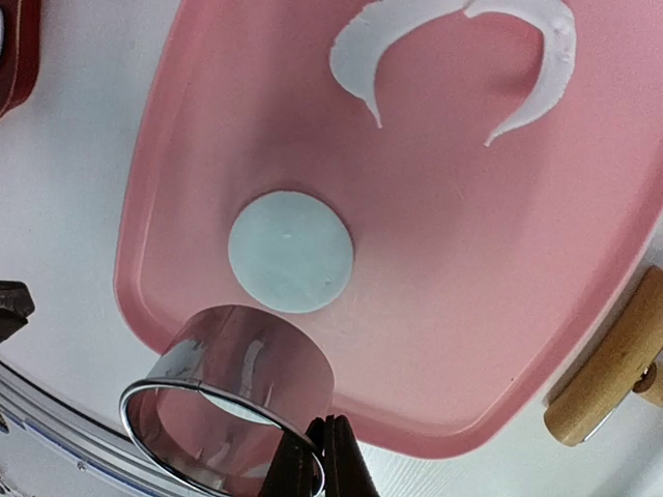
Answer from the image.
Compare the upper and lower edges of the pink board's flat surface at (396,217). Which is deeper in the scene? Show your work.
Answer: Normal (right, down, forward): x=-0.12, y=0.36, z=-0.93
Result: the lower edge
